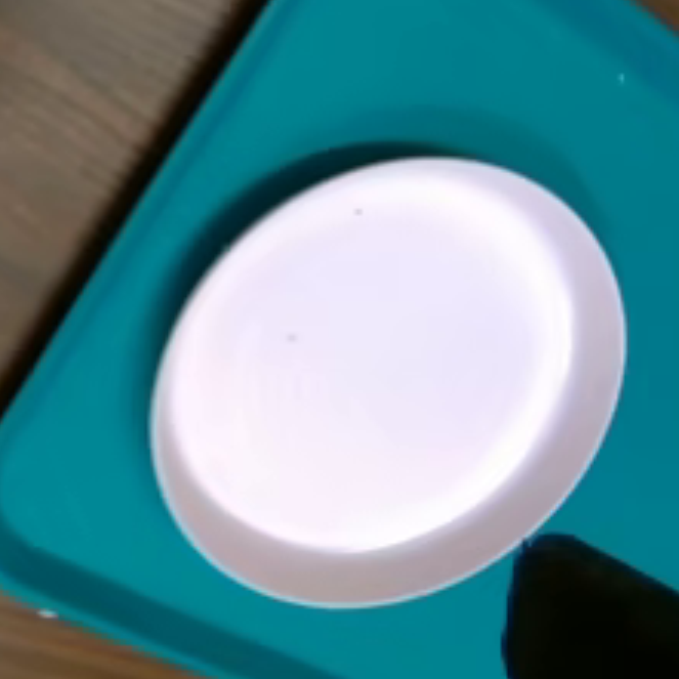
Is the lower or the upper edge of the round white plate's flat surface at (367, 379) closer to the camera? the upper edge
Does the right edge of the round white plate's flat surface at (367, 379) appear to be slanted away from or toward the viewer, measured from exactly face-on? away from the viewer
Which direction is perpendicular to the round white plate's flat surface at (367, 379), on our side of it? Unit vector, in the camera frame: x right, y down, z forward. [0.40, 0.41, -0.82]
